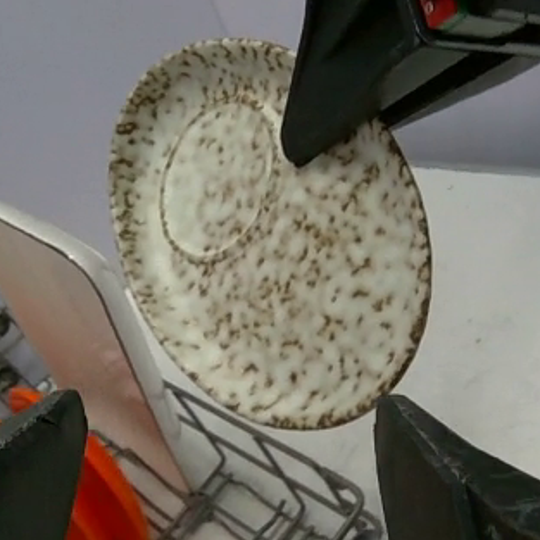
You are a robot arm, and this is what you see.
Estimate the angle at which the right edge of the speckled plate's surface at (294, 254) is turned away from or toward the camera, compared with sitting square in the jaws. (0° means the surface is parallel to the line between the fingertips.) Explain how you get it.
Normal (right, down, forward): (-0.69, -0.18, -0.70)
Line between the fingertips: (1.00, 0.00, 0.02)
Result: toward by 45 degrees
